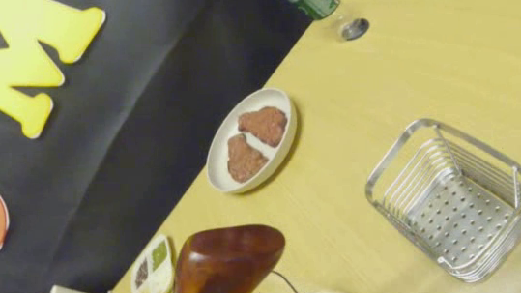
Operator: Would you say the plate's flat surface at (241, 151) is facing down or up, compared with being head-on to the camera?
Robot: up
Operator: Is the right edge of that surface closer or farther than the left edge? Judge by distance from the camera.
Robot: closer
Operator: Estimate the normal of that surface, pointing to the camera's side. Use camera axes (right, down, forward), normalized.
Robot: x=-0.71, y=-0.40, z=-0.58
